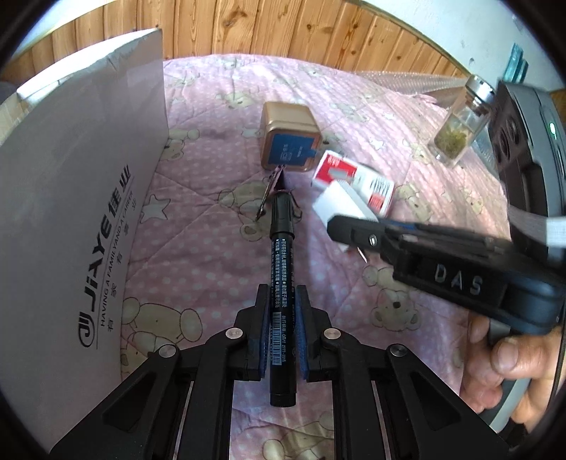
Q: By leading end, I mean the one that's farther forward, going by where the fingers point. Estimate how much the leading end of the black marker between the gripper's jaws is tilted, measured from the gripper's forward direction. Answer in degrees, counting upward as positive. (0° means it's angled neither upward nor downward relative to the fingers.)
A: 45
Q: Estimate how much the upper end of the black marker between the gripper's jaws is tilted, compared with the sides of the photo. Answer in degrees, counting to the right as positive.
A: -1
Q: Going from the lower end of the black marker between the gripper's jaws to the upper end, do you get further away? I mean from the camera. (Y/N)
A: Y
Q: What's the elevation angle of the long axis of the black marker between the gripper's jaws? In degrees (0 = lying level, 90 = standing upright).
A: 0 deg
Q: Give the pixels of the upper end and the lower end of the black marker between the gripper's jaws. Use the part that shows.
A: (x=280, y=191) and (x=283, y=407)
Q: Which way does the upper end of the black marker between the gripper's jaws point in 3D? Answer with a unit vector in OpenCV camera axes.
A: x=-0.02, y=-0.86, z=0.51
